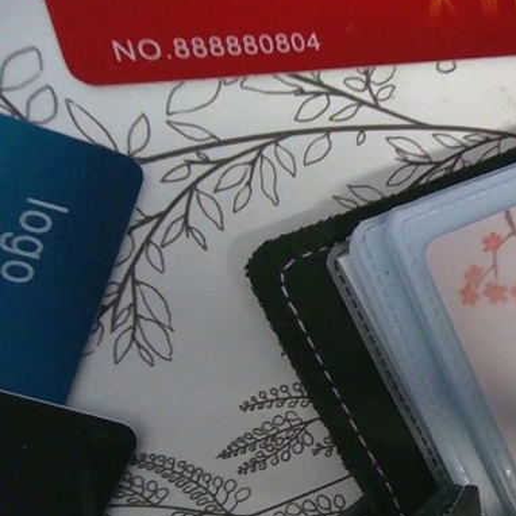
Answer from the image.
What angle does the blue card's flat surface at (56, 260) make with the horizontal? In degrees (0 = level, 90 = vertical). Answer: 0°
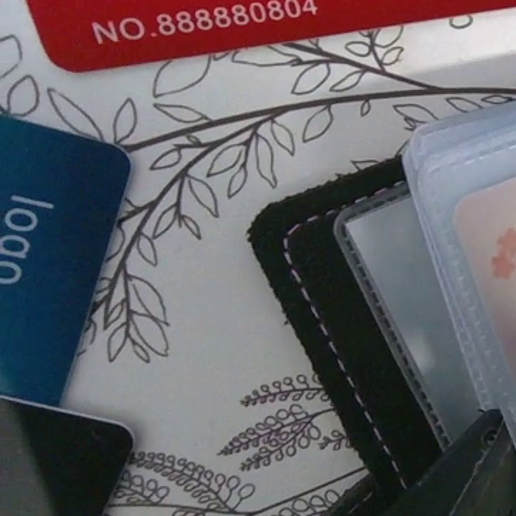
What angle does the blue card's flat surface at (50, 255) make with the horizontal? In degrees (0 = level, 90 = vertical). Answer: 0°
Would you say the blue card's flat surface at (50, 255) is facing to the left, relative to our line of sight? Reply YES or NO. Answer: YES
